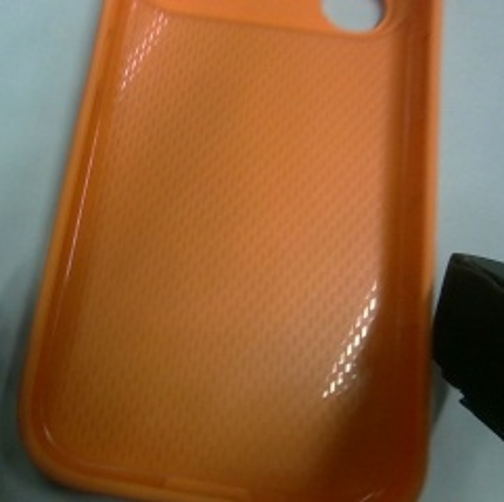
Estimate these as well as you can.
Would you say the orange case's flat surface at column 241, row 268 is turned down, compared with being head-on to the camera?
nope

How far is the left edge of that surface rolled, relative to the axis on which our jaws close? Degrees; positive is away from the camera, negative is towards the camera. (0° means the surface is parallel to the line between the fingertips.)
0

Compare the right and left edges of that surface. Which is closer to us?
left

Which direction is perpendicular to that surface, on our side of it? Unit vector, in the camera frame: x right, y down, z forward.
[0.18, -0.24, -0.95]

